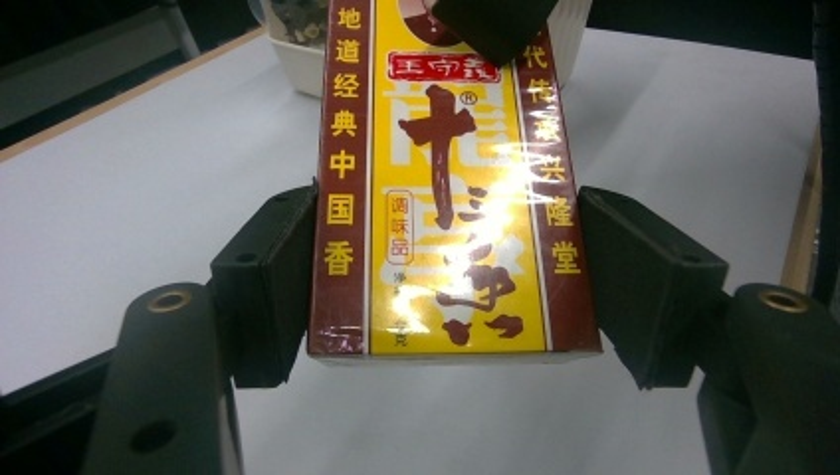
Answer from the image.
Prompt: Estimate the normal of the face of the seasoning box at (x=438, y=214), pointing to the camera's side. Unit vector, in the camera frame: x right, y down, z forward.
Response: x=0.09, y=-0.33, z=-0.94

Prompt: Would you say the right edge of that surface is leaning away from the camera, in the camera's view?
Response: yes

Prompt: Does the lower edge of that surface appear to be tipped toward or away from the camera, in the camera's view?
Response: toward

